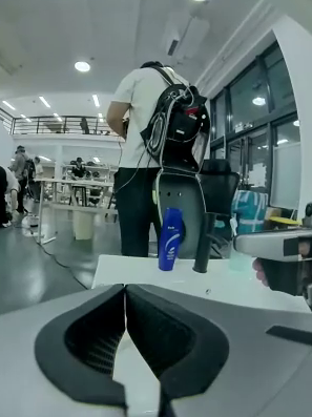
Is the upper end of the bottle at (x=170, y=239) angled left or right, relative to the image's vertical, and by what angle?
right by 8 deg
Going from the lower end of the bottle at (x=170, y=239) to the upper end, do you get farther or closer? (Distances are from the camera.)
closer
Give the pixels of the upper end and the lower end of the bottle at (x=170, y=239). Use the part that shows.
(x=174, y=208) and (x=165, y=271)
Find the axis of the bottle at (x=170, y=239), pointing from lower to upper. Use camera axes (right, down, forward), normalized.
(0.09, -0.99, -0.10)
